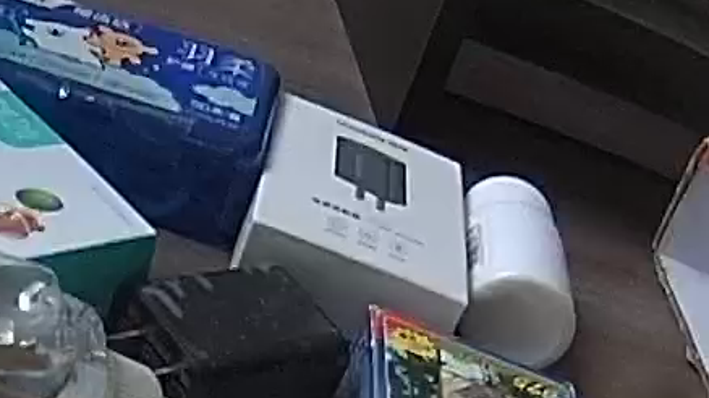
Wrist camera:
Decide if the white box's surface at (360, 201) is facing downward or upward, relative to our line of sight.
up

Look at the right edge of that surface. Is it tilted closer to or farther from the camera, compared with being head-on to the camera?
farther

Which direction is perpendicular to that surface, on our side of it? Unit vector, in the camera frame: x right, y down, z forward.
(0.36, -0.80, -0.48)

